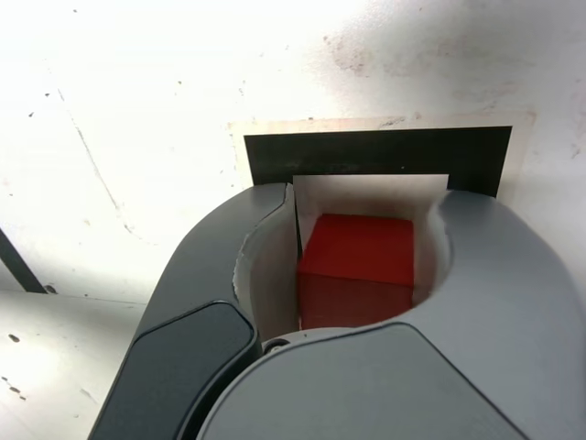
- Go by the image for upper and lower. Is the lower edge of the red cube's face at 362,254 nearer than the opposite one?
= yes
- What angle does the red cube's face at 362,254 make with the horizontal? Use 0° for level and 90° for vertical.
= 90 degrees
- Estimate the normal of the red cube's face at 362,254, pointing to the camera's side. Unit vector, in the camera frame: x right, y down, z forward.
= (-0.06, -0.82, -0.56)
